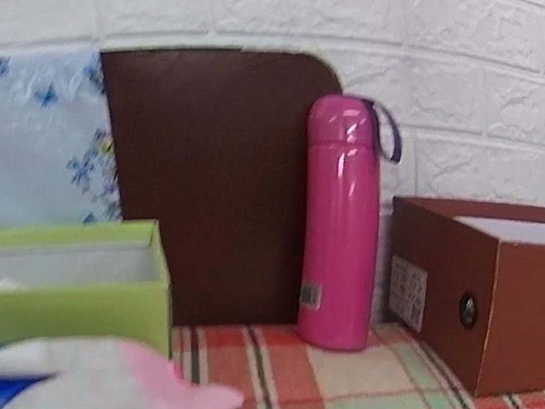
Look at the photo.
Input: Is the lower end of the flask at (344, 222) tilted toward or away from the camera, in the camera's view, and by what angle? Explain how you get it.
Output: Ends: lower (327, 349); upper (347, 94)
Axis, upper to lower (right, down, forward): [-0.10, 0.99, -0.05]
Result: toward the camera by 2 degrees
